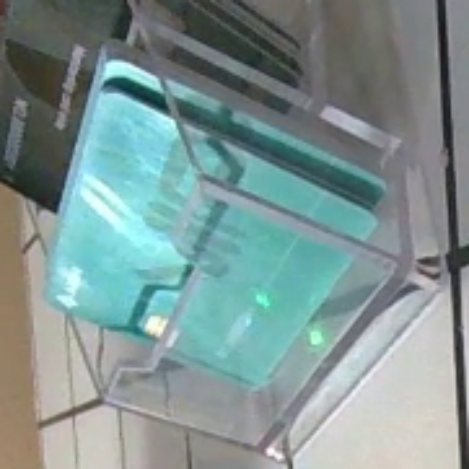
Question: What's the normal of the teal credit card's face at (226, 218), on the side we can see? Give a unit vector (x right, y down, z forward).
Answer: (-0.43, 0.70, -0.57)

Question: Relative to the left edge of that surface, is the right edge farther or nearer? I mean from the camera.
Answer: Nearer

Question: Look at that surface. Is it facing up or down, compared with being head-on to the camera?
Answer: Down

